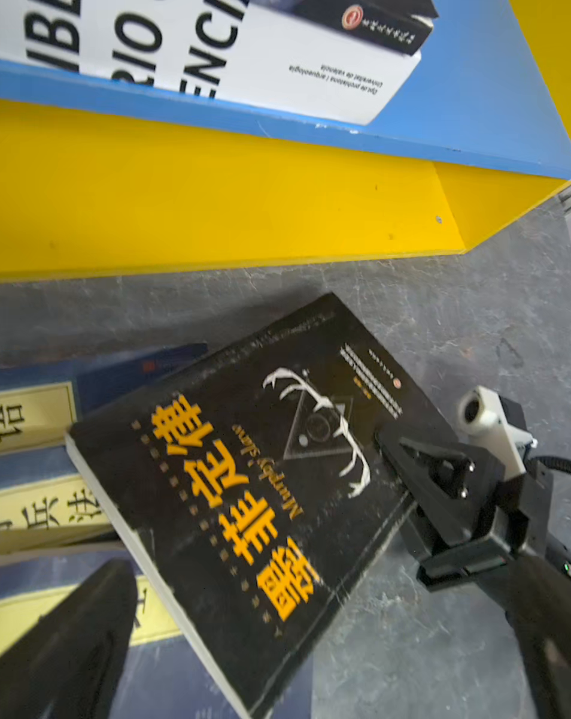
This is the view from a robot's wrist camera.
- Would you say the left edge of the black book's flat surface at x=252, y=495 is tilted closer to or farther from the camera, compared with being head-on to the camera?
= closer
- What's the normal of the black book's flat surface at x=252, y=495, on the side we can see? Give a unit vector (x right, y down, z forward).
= (0.41, -0.51, -0.76)
